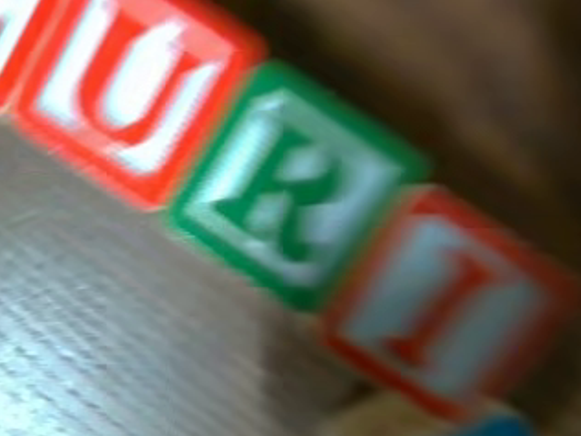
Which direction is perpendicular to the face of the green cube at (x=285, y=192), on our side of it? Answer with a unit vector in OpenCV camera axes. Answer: [0.07, 0.03, -1.00]
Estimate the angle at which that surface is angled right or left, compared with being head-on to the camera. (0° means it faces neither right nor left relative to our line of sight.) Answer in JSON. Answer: {"direction": "right", "degrees": 4}
